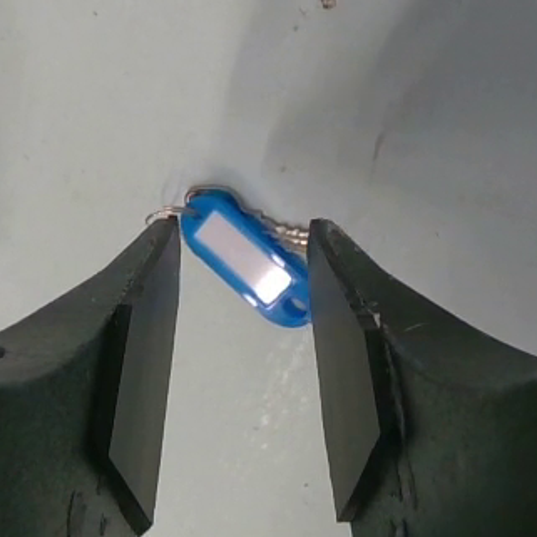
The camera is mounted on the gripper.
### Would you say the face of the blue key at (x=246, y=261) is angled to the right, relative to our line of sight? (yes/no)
No

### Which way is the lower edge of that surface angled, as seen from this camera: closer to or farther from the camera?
Farther

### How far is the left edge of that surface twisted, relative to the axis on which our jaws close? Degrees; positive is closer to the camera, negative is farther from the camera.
-26

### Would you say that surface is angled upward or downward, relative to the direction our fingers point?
Up

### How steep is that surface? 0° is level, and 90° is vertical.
6 deg

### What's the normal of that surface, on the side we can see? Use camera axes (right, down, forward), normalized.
[-0.41, 0.40, -0.82]

